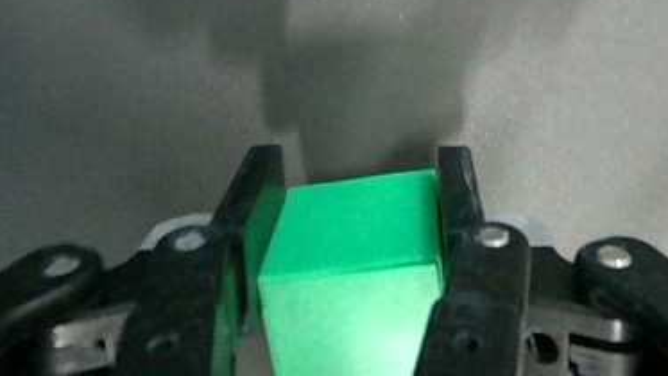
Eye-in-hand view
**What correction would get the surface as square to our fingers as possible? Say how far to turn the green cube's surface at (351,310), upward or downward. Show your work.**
Normal (right, down, forward): (-0.03, 0.52, -0.85)
Fingers: (0.10, -0.40, 0.91)
Result: Turn it up by 8°

